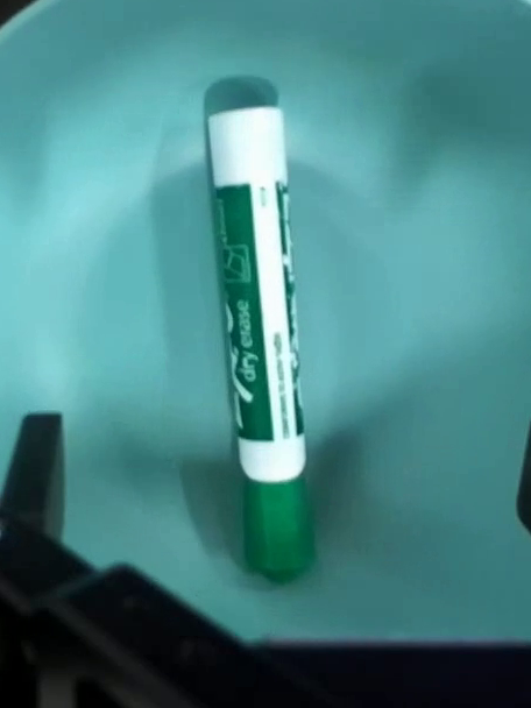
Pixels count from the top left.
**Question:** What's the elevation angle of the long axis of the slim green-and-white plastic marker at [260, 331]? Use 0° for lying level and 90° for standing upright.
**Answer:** 2 degrees

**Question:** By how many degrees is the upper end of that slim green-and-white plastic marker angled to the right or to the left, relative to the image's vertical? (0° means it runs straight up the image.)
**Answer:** Left by 5 degrees

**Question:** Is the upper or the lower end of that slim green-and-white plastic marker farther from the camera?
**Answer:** Lower

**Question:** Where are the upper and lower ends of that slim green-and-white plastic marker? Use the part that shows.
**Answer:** [240, 78] and [281, 581]

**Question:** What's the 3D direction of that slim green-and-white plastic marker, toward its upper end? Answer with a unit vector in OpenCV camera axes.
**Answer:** [-0.08, -0.97, -0.22]

